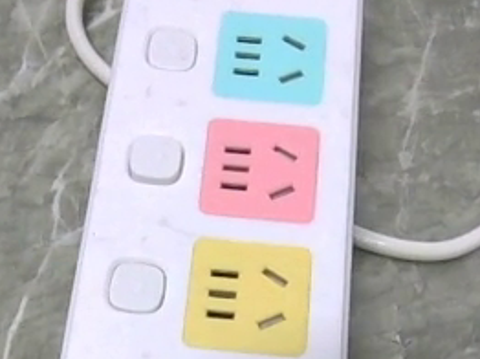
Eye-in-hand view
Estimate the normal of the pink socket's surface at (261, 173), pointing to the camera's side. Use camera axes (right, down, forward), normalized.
x=0.07, y=-0.59, z=-0.80
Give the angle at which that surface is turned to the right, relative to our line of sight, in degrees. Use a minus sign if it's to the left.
7
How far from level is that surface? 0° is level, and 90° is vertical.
1°.
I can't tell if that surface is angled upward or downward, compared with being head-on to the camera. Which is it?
Up.
